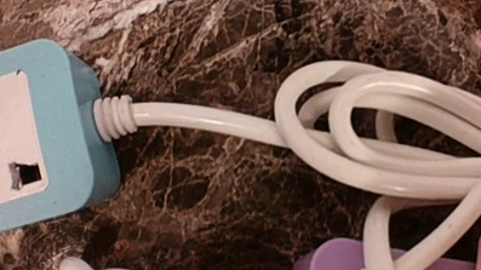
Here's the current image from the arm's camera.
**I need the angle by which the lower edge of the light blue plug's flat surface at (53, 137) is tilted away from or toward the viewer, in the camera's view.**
Toward the viewer by 2°

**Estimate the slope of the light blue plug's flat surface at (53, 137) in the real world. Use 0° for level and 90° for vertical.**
1°

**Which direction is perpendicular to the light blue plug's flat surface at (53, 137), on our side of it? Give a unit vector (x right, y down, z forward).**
[0.06, -0.05, -1.00]

